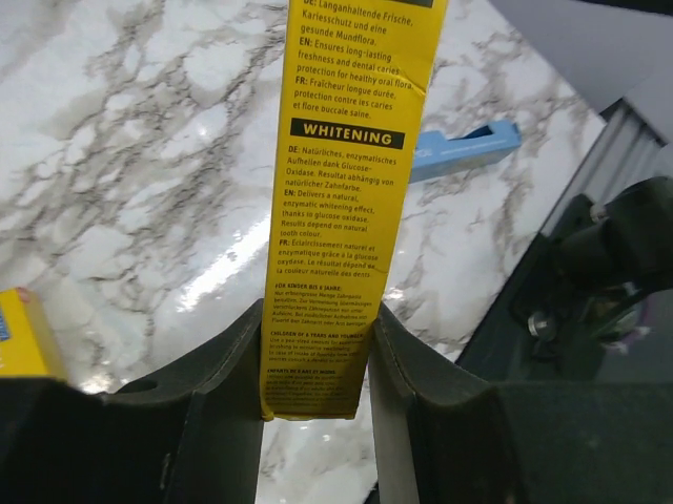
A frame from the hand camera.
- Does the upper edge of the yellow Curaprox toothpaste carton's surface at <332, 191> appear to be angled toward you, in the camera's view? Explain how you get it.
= Normal (right, down, forward): [0.14, 0.40, -0.91]
Result: Yes.
